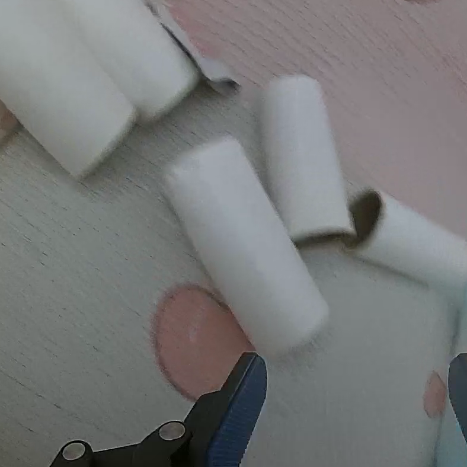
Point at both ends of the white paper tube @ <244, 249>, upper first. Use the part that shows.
<191, 151> and <302, 344>
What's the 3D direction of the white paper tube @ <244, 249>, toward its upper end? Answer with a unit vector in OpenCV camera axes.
[-0.50, -0.86, 0.00]
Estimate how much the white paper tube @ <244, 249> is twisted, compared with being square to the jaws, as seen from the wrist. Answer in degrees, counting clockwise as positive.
-28
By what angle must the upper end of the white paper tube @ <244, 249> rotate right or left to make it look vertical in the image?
turn it right by 30°
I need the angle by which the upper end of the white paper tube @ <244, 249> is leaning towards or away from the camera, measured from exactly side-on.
towards by 3°
